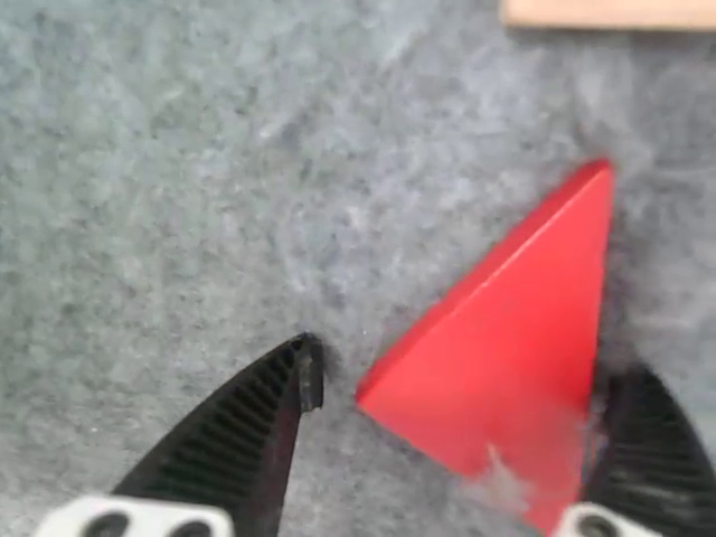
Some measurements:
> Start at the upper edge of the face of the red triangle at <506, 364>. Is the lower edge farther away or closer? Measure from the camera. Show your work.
Normal (right, down, forward): [-0.03, 0.38, -0.93]
Result: farther away
